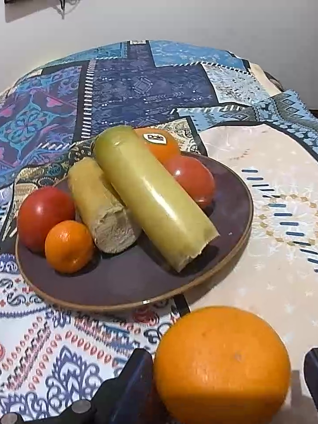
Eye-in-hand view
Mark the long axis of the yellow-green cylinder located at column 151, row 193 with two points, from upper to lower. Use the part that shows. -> column 105, row 130 and column 198, row 257
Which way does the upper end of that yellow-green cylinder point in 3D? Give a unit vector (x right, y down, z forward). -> [-0.55, -0.75, 0.38]
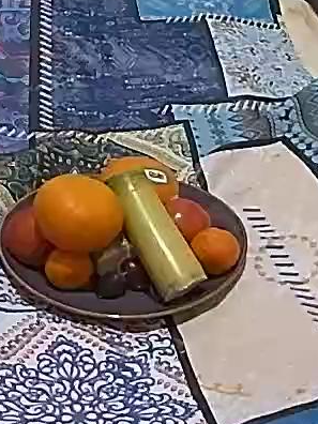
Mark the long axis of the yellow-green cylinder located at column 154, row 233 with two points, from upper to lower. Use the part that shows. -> column 125, row 170 and column 184, row 295
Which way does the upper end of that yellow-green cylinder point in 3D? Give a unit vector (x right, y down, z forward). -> [-0.38, -0.84, 0.38]
